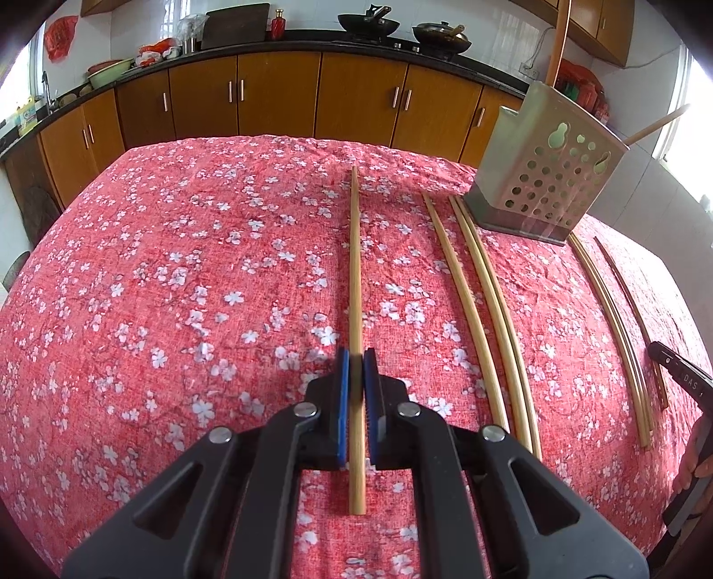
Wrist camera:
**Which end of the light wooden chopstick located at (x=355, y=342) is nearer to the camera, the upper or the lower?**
lower

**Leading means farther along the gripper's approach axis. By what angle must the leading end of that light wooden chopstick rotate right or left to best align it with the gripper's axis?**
0°

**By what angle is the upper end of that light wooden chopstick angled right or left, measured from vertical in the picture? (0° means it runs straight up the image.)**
1° left

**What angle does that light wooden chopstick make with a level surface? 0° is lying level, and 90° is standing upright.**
0°

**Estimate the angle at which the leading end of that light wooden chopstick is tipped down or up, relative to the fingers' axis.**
36° up

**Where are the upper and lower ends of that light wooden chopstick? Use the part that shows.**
(x=354, y=166) and (x=357, y=515)

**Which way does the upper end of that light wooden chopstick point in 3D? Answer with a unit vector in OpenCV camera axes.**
x=-0.01, y=-0.78, z=0.63

